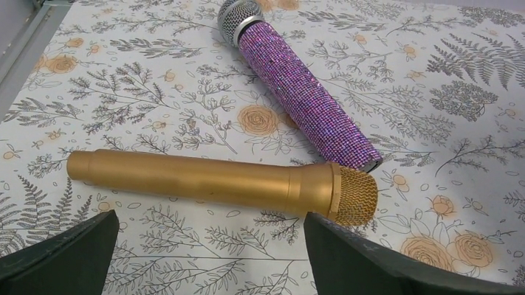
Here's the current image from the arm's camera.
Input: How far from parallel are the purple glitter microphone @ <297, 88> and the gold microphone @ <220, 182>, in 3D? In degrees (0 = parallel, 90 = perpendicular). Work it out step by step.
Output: Ends: lower <367, 173>; upper <225, 1>
Axis, upper to lower (right, down, forward): (0.51, 0.75, -0.43)
Other ends: right <377, 199>; left <66, 165>
Other axis, left to right: (1.00, 0.09, -0.03)
Result: 54°
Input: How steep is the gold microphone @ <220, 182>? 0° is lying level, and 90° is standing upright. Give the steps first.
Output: Ends: left <66, 165>; right <377, 199>
Axis, right to left (right, down, forward): (-1.00, -0.09, 0.03)
Up: (0.14, -0.61, -0.78)
Result: 6°
